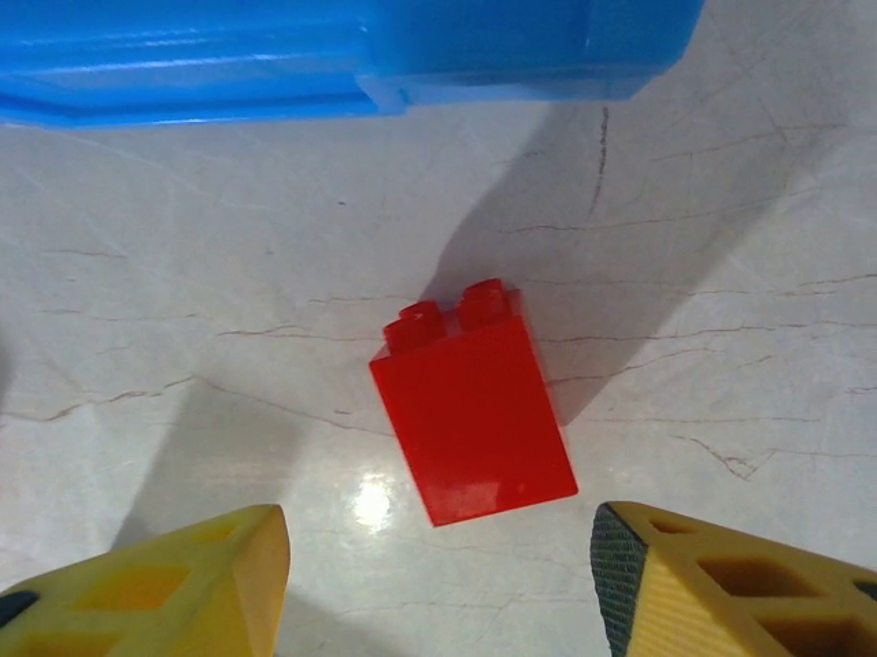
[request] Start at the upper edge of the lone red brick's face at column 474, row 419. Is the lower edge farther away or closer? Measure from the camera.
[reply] farther away
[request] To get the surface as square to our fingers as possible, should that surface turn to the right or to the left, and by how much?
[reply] turn it right by 6°
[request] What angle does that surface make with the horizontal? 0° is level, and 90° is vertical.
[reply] 3°
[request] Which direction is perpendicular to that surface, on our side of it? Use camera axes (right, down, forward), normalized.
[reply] [-0.10, 0.28, -0.96]
